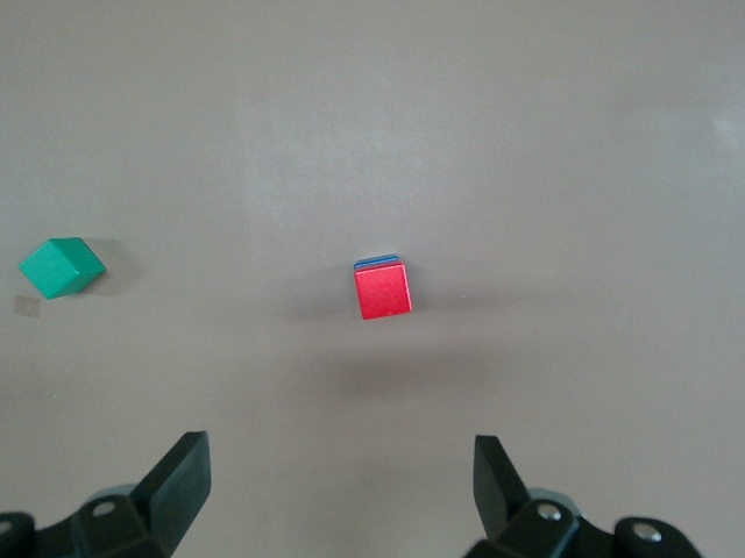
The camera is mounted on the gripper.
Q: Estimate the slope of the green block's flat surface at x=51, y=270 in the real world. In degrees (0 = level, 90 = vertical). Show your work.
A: Normal (right, down, forward): (0.00, 0.13, -0.99)
Up: (-0.01, 0.12, -0.99)
Result: 1°
